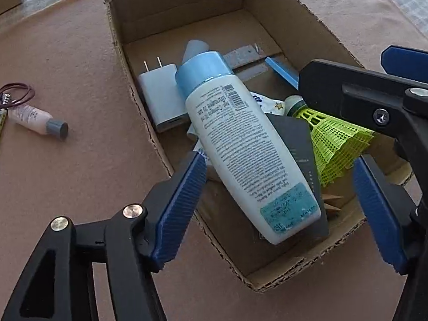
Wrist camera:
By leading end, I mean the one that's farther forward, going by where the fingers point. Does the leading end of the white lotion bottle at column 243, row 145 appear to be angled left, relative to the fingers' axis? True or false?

True.

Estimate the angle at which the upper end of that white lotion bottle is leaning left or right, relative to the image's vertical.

29 deg left.

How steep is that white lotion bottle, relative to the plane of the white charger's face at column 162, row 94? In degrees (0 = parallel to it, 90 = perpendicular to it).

13 deg.

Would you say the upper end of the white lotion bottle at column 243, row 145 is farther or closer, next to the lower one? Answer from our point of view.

Farther.

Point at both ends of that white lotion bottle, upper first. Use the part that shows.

column 196, row 55 and column 295, row 233

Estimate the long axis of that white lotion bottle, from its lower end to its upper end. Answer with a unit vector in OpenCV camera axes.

(-0.40, -0.84, 0.35)

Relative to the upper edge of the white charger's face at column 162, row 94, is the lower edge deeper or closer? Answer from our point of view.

Closer.

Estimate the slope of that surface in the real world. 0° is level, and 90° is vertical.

8 deg.

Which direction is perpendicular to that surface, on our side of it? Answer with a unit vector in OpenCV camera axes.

(0.12, -0.20, -0.97)

